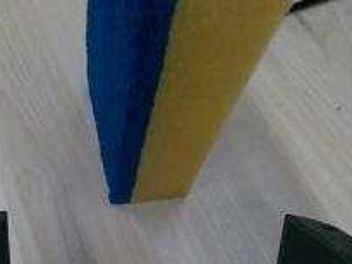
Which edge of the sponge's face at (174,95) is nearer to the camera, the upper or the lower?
The upper edge.
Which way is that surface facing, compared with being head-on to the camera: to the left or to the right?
To the right.
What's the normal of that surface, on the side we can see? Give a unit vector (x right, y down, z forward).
(0.21, 0.81, -0.55)
